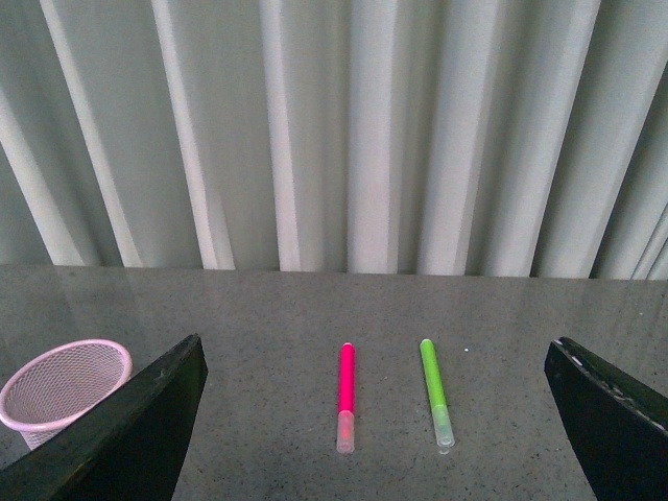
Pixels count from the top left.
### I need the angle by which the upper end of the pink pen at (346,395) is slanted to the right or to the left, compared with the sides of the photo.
Right by 2°

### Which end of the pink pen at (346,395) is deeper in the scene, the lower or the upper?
Upper

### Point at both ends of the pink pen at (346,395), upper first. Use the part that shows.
(348,342) and (345,452)

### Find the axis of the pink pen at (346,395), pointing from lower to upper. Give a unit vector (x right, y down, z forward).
x=0.05, y=-0.49, z=0.87

